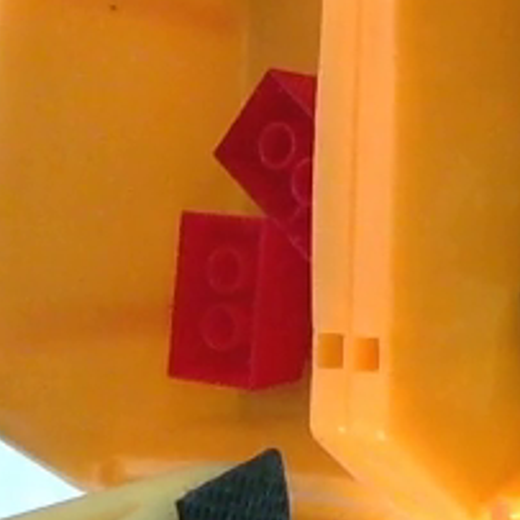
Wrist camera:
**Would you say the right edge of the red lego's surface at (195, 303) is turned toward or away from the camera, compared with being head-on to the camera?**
Toward.

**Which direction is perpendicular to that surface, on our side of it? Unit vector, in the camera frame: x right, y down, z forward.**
[-0.53, 0.04, -0.84]

